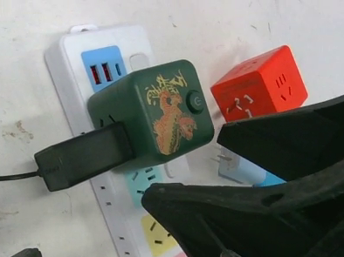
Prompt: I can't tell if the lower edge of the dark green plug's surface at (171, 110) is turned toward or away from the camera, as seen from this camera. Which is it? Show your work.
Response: Normal (right, down, forward): (0.64, -0.20, -0.74)
Result: Toward.

